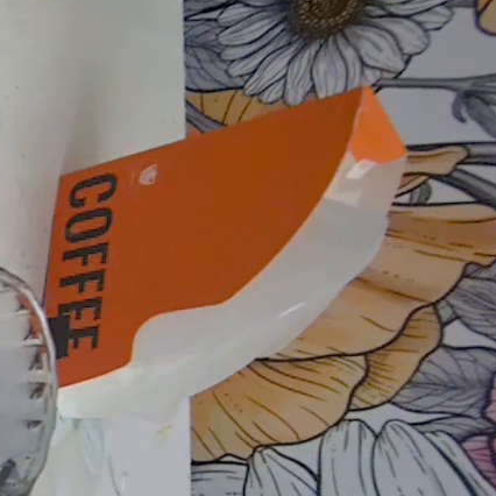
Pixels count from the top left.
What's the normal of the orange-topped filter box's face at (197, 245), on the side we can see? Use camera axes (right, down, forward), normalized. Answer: (-0.39, -0.37, -0.84)
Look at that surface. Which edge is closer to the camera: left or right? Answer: The right edge
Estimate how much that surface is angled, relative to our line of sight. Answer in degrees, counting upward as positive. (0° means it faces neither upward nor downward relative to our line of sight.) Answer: 24
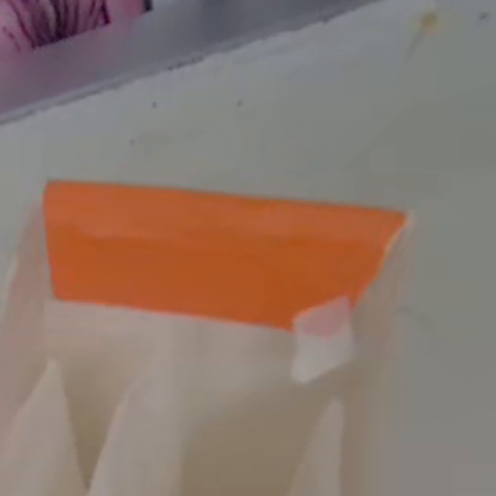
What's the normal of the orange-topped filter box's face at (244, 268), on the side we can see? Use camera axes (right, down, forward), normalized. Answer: (-0.02, -0.32, -0.95)
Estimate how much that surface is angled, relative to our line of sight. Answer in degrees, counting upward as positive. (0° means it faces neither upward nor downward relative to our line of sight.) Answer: 18
